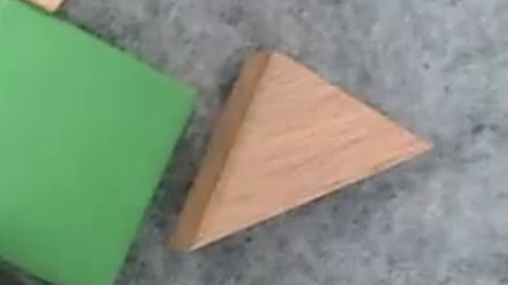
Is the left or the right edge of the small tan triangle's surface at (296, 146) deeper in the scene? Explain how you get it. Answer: Normal (right, down, forward): [0.53, 0.06, -0.85]
Result: the right edge
